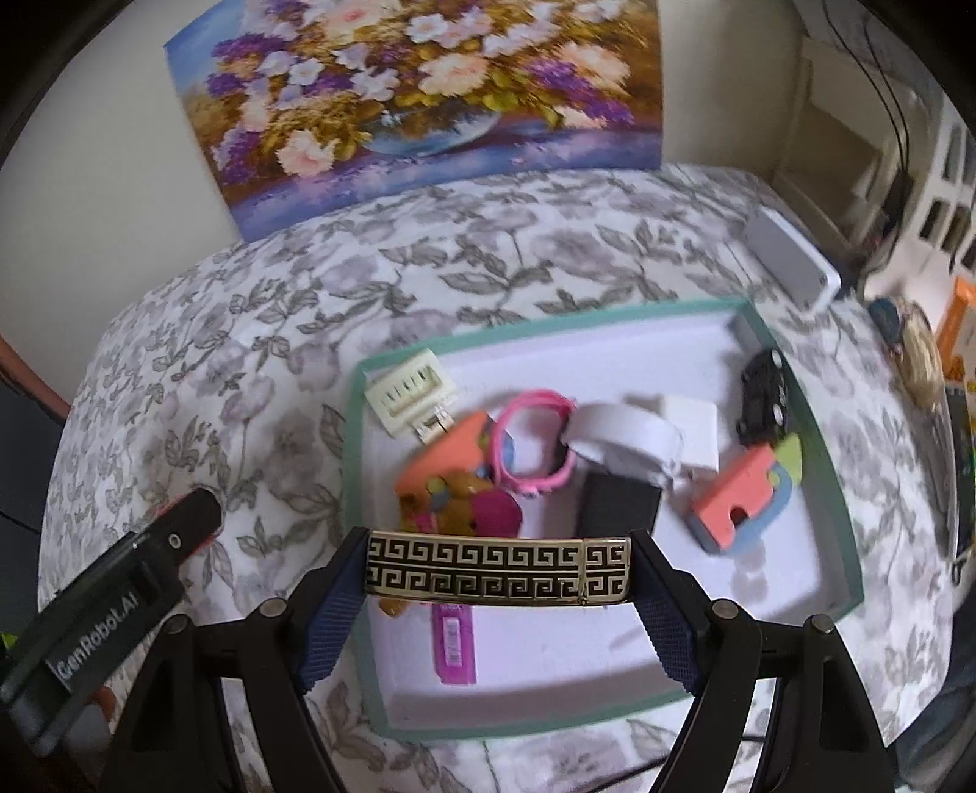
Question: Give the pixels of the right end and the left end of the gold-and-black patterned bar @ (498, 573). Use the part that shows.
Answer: (630, 571) and (366, 562)

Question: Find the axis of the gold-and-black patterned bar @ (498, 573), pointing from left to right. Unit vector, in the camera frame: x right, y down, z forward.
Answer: (1.00, 0.01, -0.08)

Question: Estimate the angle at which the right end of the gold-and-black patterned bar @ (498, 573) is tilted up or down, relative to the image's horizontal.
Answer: 2 degrees down.

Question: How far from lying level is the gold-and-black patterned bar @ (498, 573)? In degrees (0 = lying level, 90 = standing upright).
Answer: 5 degrees.

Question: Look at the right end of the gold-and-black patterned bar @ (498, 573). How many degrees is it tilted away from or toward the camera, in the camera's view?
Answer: 2 degrees toward the camera.

